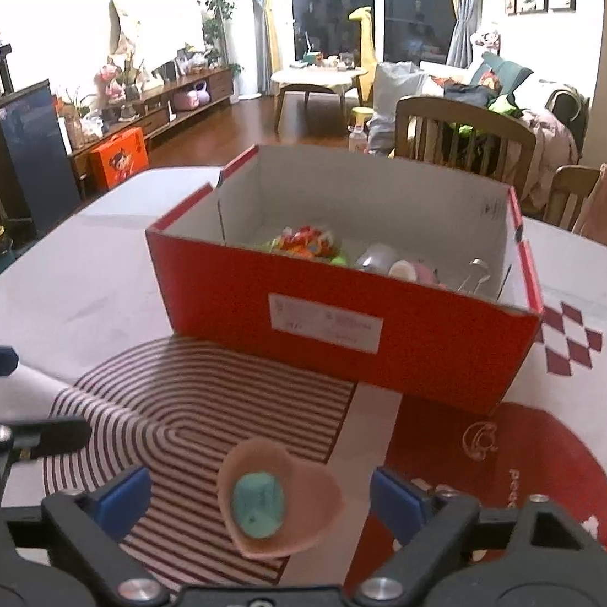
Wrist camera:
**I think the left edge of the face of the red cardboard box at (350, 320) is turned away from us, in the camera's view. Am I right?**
yes

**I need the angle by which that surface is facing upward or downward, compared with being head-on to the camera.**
downward by 45°

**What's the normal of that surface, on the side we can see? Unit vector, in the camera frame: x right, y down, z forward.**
(-0.32, 0.66, -0.68)

